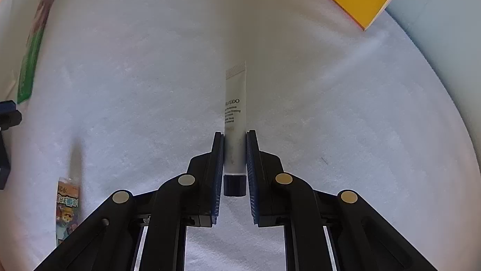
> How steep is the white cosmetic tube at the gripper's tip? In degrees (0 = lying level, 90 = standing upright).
11°
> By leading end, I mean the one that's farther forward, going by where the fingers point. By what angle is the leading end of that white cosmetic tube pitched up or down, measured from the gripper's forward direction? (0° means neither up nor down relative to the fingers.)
42° up
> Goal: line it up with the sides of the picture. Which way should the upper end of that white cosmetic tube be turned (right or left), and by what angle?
0°
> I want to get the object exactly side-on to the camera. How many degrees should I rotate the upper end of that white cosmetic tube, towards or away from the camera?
Turn it 24° towards the camera
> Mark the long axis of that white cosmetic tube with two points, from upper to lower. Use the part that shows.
235,62 and 235,196
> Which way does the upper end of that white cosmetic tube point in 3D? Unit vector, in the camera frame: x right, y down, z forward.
[-0.02, -0.94, 0.34]
